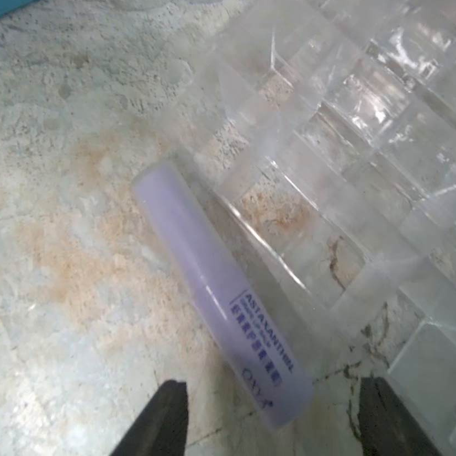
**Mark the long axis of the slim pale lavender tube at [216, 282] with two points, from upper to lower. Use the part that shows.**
[150, 167] and [294, 419]

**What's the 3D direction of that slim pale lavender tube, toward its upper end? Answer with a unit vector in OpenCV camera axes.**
x=-0.55, y=-0.83, z=0.02

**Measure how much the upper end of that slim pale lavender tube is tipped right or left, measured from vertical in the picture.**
left by 30 degrees

